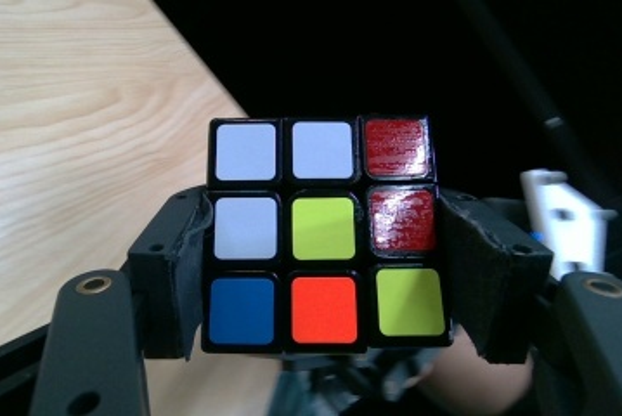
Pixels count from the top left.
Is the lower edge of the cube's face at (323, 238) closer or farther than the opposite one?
Closer
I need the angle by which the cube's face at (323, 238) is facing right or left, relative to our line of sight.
Right by 4°
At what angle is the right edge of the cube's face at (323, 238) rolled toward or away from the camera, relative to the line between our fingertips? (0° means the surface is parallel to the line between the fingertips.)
Toward the camera by 3°
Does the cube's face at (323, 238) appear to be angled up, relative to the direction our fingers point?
Yes
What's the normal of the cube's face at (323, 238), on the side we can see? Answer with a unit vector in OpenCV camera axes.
x=0.03, y=-0.30, z=-0.95
